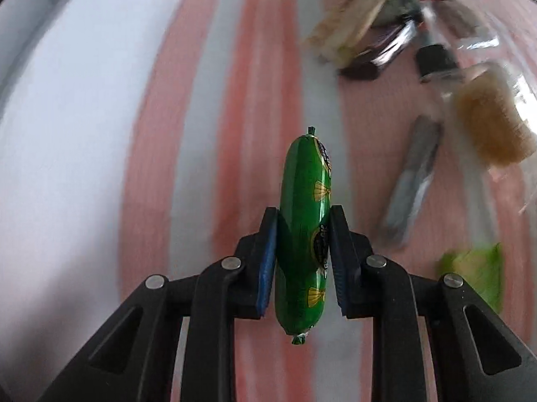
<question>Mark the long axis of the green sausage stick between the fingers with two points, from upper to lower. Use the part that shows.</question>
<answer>column 306, row 126 and column 297, row 344</answer>
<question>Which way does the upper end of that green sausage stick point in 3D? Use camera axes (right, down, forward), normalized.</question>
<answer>[0.09, -0.97, 0.23]</answer>
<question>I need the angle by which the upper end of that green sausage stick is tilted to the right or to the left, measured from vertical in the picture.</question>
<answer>right by 3 deg</answer>
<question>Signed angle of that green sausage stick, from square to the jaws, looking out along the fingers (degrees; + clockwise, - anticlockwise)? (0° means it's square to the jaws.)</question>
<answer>3</answer>
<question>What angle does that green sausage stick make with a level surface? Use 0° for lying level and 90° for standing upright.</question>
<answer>1 deg</answer>
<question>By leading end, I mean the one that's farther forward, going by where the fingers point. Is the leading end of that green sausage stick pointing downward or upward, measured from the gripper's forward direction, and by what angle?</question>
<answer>up by 49 deg</answer>
